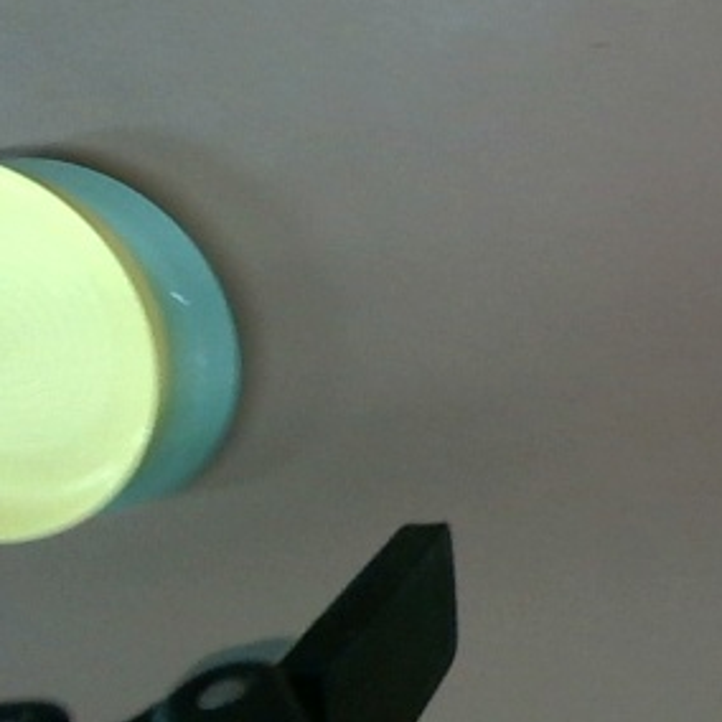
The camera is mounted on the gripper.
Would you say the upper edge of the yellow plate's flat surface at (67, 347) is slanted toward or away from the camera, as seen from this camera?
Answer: Toward the camera
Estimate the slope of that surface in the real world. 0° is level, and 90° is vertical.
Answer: 2°
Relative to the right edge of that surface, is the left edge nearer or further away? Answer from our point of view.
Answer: Further away
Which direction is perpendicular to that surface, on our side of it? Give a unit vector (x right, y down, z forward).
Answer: x=-0.47, y=0.28, z=-0.84
